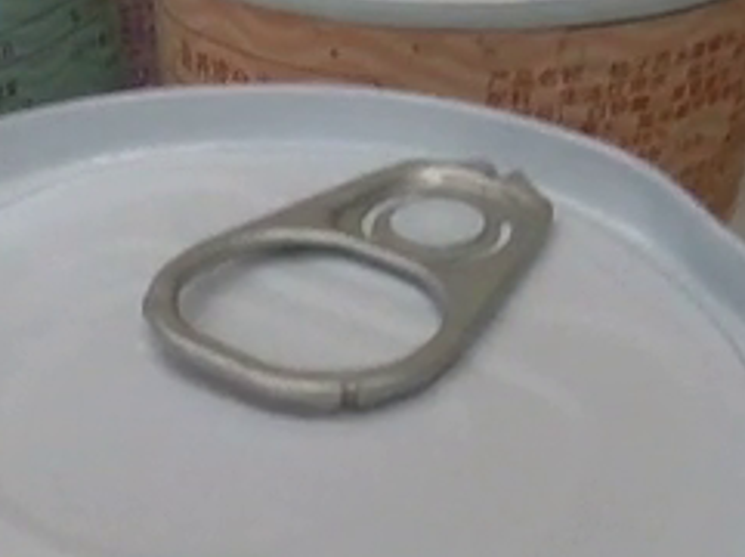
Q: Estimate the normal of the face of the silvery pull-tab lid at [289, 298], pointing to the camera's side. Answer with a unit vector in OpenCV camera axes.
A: (-0.06, -0.85, -0.52)
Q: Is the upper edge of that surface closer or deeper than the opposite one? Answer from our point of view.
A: Deeper.
